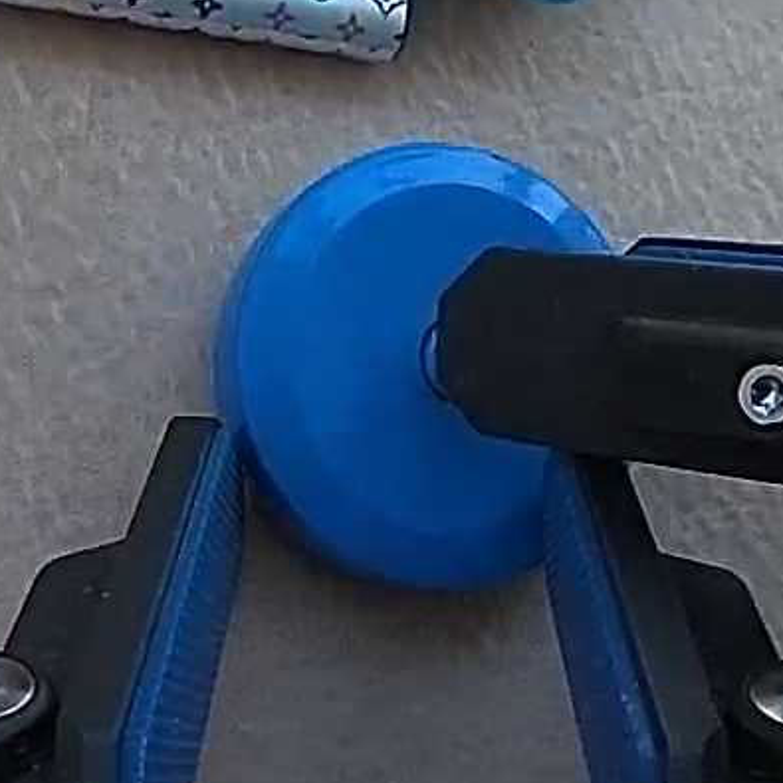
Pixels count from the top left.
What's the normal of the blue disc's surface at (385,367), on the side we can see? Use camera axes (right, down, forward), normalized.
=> [0.21, -0.10, -0.97]
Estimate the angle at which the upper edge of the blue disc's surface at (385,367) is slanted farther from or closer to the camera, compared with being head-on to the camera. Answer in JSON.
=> {"direction": "farther", "degrees": 7}
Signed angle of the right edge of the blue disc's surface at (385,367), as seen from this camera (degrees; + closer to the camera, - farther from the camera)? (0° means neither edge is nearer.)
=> -12
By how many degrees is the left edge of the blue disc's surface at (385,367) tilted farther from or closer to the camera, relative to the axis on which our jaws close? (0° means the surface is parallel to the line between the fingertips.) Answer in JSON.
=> {"direction": "closer", "degrees": 11}
